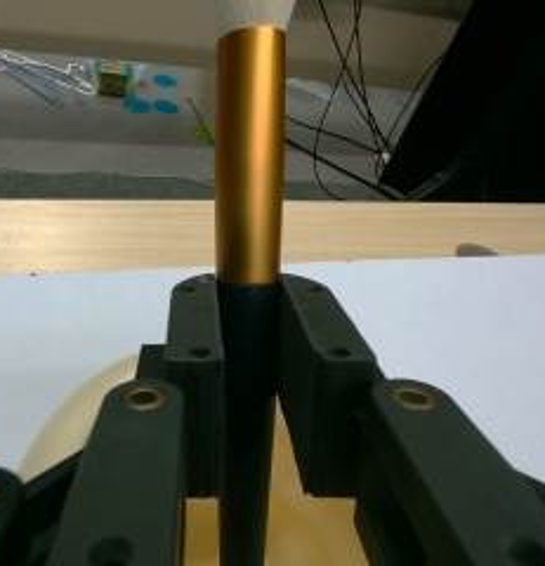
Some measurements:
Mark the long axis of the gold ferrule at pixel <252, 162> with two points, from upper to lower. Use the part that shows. <256, 27> and <248, 283>
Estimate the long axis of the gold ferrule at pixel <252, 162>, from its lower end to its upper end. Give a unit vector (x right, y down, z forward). x=0.04, y=-0.99, z=-0.13
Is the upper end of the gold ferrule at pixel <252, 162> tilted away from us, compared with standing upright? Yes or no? Yes
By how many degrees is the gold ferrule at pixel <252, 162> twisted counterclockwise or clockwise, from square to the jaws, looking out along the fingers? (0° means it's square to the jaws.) 1 deg CW
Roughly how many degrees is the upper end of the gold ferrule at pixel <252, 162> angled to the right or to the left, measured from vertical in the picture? 2 deg right
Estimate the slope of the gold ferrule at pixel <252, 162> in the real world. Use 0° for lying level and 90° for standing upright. 55 deg
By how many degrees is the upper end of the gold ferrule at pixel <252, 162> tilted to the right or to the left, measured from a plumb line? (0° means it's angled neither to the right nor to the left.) 17 deg left
